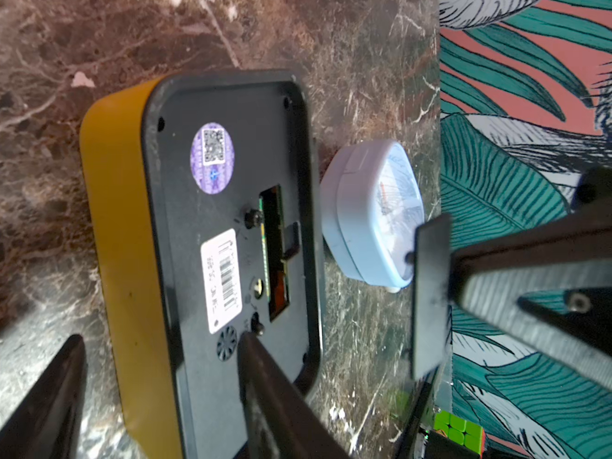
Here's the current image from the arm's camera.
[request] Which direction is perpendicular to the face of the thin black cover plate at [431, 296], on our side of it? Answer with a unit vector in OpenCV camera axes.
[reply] (0.68, 0.30, -0.67)
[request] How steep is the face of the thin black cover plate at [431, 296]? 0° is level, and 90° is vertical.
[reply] 22°.
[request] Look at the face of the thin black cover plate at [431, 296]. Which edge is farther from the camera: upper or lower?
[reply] Lower.
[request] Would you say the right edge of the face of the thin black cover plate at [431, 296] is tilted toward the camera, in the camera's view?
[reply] No.
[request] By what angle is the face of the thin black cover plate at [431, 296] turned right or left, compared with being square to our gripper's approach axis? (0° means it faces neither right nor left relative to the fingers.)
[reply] Right by 19°.
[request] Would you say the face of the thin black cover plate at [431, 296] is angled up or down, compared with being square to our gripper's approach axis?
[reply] Up.
